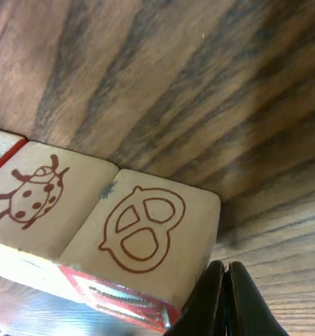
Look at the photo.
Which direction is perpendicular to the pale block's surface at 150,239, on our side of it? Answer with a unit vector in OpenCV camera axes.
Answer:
[-0.06, -0.62, -0.78]
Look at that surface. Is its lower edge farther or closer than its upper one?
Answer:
Closer
